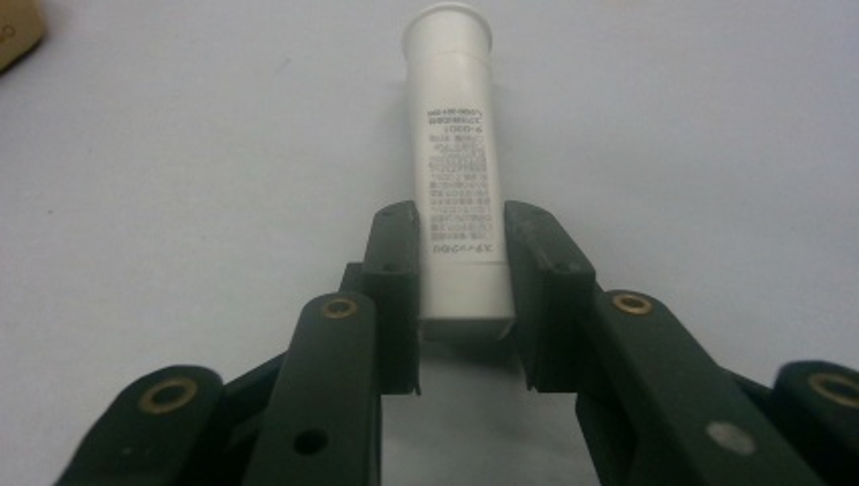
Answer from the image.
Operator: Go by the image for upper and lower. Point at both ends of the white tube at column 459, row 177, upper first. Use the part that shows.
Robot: column 443, row 3 and column 472, row 335
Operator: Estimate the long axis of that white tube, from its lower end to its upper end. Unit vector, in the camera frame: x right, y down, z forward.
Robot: x=-0.05, y=-0.92, z=0.40
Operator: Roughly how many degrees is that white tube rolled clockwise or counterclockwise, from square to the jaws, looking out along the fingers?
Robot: 4° counterclockwise
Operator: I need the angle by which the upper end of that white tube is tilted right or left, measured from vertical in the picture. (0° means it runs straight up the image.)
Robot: 5° left
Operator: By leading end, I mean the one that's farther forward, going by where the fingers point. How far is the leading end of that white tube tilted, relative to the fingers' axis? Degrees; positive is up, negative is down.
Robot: 49
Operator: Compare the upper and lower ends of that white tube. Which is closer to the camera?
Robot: Lower
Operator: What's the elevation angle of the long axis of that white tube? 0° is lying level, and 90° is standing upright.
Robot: 5°
